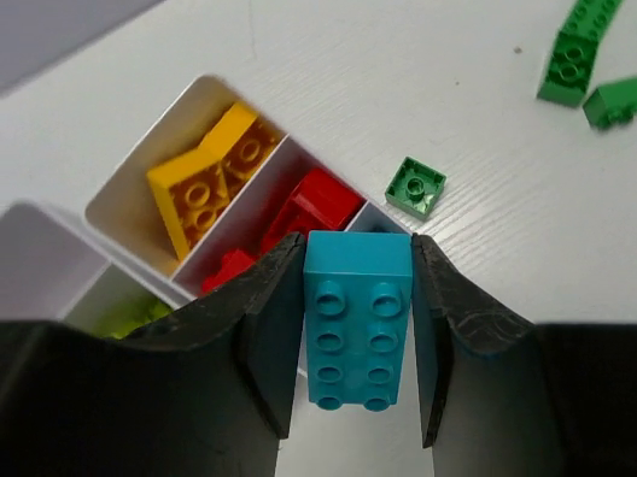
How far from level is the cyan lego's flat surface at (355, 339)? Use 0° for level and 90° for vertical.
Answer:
48°.
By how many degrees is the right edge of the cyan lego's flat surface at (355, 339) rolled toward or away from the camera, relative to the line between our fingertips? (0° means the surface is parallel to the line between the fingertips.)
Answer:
6° away.
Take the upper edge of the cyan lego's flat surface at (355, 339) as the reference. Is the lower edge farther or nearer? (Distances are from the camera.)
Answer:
Farther.
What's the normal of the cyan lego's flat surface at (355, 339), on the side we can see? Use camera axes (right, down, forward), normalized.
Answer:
[-0.01, 0.60, -0.80]
